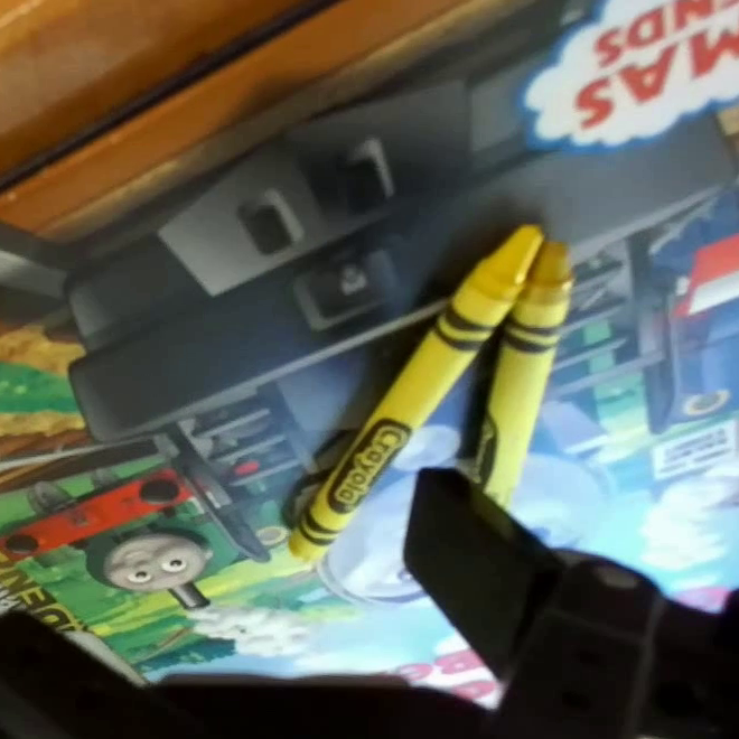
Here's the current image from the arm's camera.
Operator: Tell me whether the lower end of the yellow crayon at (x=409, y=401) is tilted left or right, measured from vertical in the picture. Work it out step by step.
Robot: Ends: lower (x=296, y=557); upper (x=536, y=227)
Result: Left
